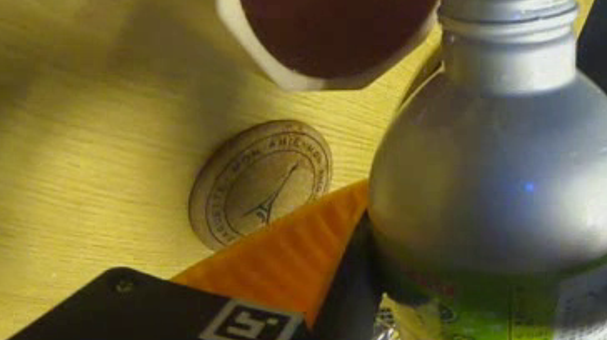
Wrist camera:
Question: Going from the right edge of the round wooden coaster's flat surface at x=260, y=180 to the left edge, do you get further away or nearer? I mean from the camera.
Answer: Nearer.

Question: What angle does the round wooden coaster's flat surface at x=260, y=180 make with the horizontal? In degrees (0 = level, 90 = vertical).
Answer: 2 degrees.

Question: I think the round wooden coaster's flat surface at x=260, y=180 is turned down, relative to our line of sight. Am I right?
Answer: Yes.

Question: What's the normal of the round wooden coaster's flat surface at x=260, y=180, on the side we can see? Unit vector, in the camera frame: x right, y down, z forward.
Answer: x=0.69, y=0.43, z=-0.58

